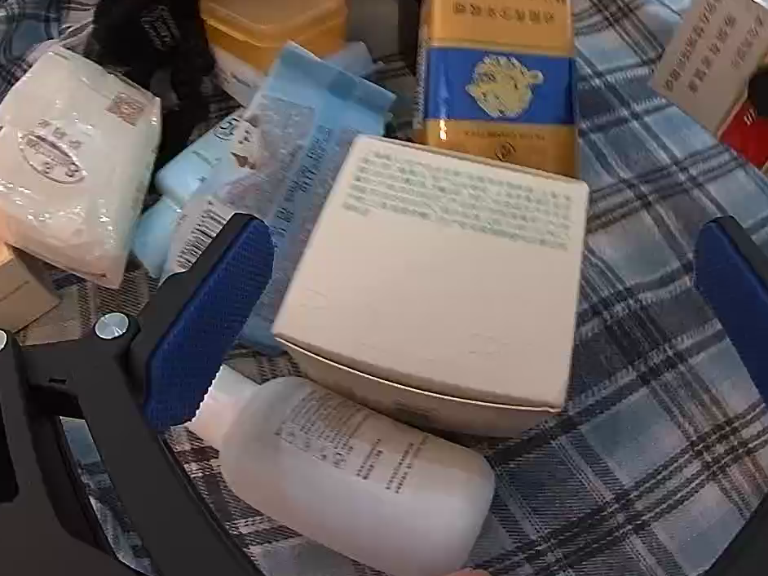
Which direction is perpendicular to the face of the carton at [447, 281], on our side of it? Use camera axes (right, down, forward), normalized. [-0.04, -0.37, -0.93]
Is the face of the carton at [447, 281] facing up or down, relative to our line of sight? Up
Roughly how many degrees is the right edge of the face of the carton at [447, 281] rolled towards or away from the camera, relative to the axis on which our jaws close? 6° away
